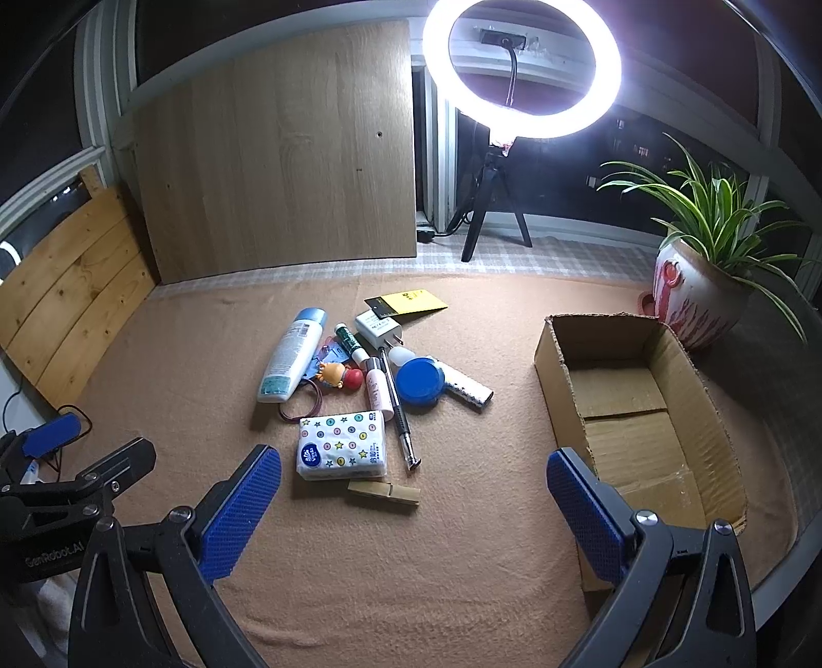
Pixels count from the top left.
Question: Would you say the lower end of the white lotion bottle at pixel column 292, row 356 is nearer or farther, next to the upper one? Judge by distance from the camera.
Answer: nearer

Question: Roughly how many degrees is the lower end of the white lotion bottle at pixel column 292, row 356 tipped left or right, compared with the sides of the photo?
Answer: left by 27°

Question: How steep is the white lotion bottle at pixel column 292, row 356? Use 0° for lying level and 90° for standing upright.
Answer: 4°

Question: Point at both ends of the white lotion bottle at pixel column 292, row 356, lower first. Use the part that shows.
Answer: column 268, row 406 and column 318, row 307

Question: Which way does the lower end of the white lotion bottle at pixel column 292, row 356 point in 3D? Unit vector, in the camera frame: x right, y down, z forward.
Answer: x=-0.11, y=0.64, z=-0.76

